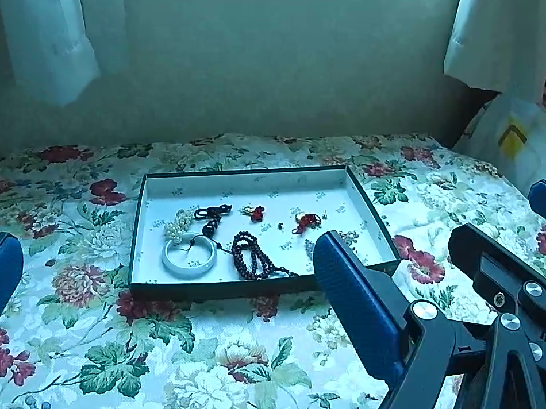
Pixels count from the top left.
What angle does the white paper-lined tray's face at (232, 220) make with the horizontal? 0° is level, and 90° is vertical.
0 deg.
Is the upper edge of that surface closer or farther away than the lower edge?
Farther away.
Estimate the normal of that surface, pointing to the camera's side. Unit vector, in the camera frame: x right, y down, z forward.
[0.11, -0.76, -0.64]
